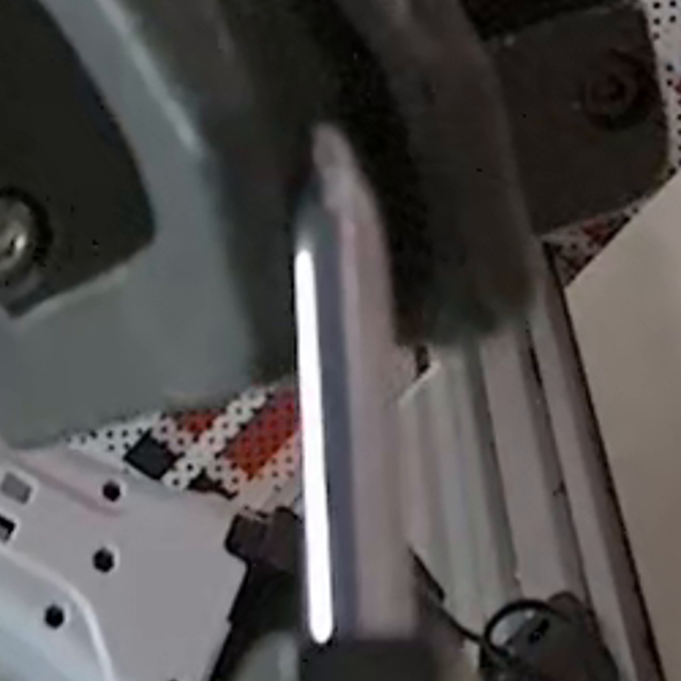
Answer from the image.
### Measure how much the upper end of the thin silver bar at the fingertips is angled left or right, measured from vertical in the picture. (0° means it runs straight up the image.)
Left by 2 degrees.

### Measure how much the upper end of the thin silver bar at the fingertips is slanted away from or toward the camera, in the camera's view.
Away by 18 degrees.

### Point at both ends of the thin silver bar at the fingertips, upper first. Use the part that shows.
(337, 125) and (355, 640)

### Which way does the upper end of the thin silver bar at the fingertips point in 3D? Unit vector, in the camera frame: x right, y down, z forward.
x=-0.03, y=-0.95, z=0.33

